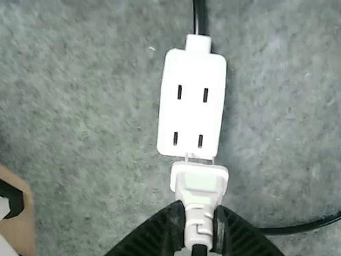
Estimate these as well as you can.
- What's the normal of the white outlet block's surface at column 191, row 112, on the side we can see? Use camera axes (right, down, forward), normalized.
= (-0.12, 0.14, -0.98)
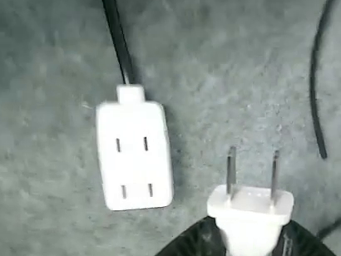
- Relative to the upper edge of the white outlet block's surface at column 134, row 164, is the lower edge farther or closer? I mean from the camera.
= farther
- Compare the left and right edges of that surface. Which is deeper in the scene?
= the left edge
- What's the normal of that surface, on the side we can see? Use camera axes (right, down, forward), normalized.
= (-0.09, 0.08, -0.99)
